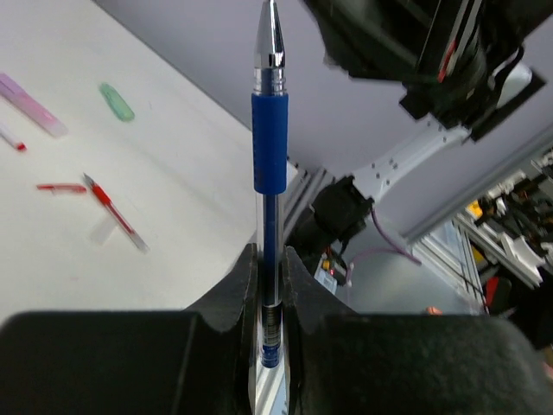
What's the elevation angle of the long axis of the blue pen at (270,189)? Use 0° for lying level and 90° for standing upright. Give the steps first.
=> Ends: upper (268,0); lower (272,367)
Axis, lower to upper (right, down, forward): x=0.00, y=-0.88, z=-0.48
Up: x=0.54, y=-0.62, z=-0.56
Result: 55°
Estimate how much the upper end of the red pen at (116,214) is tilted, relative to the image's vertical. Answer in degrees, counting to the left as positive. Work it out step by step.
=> Ends: upper (84,174); lower (146,251)
Result: 39
